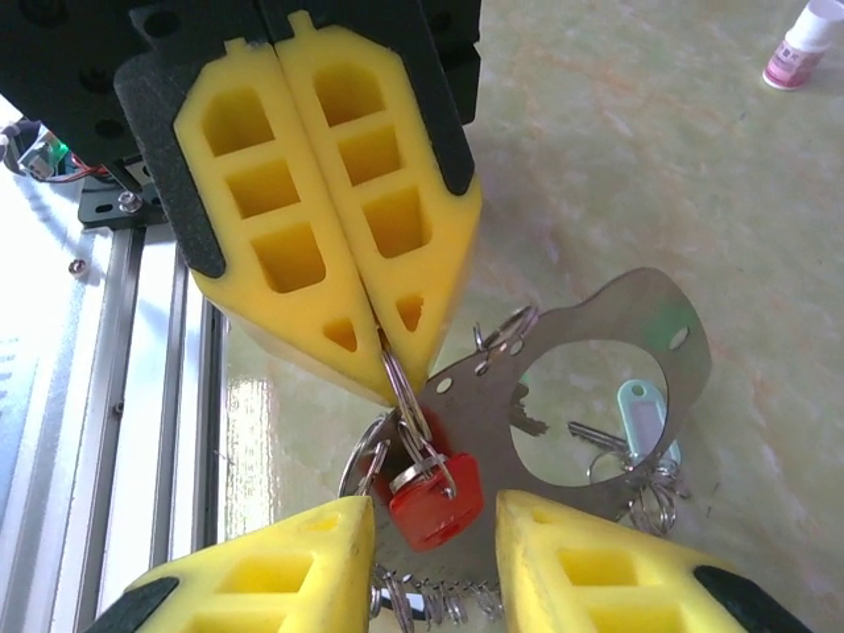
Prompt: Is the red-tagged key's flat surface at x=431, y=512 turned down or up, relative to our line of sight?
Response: down

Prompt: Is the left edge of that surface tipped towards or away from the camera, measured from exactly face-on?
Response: towards

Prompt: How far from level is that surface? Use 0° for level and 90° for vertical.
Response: 55°

